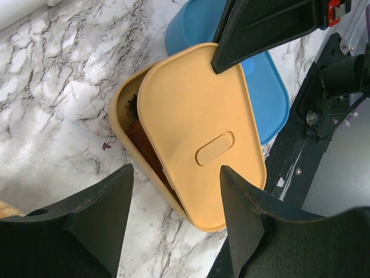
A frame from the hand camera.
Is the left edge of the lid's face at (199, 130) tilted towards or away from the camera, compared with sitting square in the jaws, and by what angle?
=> 28° towards
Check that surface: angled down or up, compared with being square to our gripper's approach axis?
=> up
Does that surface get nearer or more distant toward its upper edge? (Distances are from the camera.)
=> nearer
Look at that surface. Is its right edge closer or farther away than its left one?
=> farther away
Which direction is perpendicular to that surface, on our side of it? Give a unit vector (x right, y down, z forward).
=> [0.46, 0.27, -0.84]
